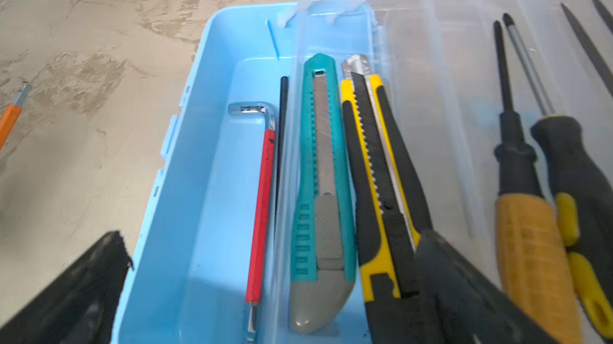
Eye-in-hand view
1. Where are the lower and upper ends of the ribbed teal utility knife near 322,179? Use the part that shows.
327,336 and 319,54
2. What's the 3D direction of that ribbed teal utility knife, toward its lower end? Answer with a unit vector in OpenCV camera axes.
[-0.02, 0.91, -0.41]
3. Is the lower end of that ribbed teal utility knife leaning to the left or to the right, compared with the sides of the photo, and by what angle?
2 degrees right
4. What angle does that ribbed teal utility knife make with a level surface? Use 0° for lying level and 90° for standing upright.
3 degrees
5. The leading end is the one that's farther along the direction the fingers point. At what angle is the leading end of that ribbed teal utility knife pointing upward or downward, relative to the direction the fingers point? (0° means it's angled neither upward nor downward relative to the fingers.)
23 degrees up
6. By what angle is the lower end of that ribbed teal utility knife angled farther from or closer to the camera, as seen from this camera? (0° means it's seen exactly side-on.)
26 degrees closer
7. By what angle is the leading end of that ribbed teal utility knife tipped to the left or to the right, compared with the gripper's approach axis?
5 degrees right
